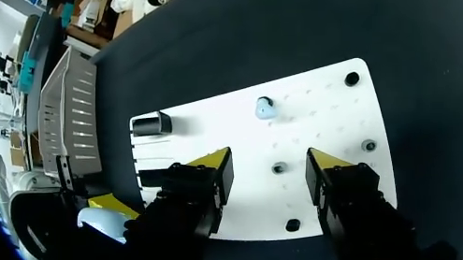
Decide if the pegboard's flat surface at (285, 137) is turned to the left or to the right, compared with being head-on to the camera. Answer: to the left
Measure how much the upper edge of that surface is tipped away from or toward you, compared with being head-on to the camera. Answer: 4° toward me
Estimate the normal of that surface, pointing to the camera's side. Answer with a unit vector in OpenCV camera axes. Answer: (-0.42, 0.01, -0.91)
